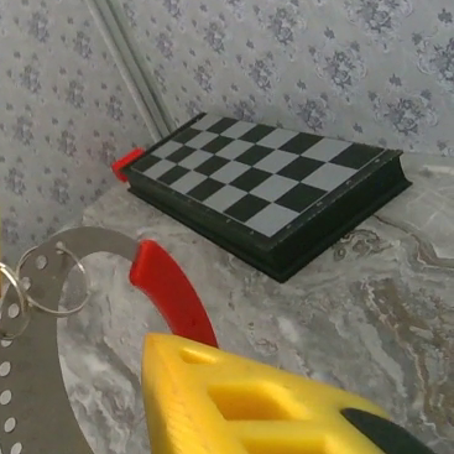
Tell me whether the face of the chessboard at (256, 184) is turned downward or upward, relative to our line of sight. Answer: up
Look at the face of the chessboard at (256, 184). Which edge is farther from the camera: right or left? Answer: left
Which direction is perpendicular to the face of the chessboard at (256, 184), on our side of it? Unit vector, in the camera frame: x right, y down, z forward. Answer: (-0.33, -0.75, -0.57)
